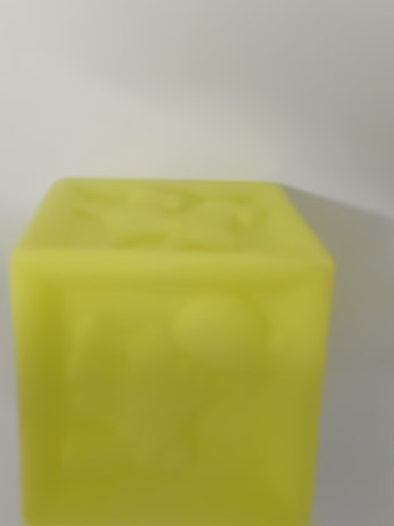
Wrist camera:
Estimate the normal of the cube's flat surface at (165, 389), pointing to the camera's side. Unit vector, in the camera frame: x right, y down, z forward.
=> x=0.07, y=0.33, z=-0.94
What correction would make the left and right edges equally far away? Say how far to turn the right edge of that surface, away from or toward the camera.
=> turn it 2° toward the camera
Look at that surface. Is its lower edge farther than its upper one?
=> yep
